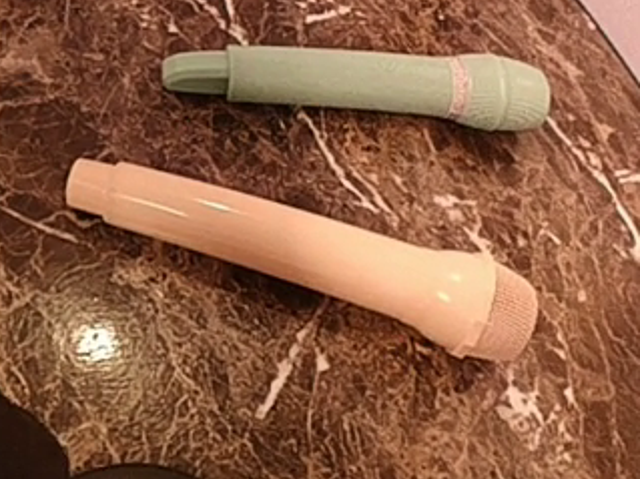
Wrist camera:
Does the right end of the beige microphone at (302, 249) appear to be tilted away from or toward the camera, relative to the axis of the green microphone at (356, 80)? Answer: Toward the camera.
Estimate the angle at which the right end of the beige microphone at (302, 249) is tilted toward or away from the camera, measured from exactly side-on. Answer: Away from the camera by 3 degrees.
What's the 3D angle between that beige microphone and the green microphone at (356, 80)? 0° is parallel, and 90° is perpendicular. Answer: 18 degrees.
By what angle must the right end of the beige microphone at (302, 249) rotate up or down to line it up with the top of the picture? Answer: Turn it up by 19 degrees.
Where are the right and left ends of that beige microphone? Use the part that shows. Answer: (532, 334) and (69, 176)
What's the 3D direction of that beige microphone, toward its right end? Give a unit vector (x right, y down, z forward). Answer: [0.95, 0.31, 0.06]
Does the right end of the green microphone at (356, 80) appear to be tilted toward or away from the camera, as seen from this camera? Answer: Away from the camera.
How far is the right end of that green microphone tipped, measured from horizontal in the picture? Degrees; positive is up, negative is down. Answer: -4
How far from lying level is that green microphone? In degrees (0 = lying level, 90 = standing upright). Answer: 5 degrees.
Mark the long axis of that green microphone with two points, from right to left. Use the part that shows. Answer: (549, 100) and (163, 71)
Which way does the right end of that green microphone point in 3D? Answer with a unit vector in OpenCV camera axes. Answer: [0.97, 0.04, 0.22]
